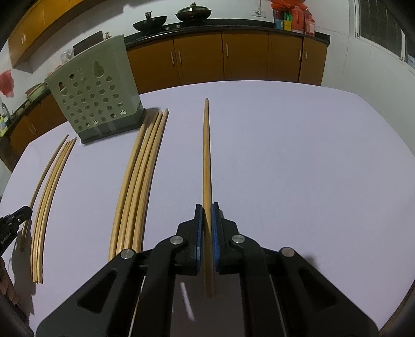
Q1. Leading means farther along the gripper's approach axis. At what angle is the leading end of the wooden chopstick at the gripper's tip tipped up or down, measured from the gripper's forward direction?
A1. 34° up

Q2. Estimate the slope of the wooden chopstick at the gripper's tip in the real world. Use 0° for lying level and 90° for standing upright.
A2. 2°

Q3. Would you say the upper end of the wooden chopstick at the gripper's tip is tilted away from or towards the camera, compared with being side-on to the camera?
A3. Away

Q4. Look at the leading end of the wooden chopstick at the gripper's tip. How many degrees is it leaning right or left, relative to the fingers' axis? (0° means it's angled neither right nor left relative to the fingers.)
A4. 1° left

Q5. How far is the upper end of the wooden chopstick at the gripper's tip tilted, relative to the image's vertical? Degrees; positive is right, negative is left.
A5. -1

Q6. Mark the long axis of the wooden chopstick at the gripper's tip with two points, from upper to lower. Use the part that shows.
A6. (206,98) and (208,298)

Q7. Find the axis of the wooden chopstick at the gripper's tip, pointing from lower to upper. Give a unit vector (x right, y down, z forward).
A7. (-0.01, -0.75, 0.66)

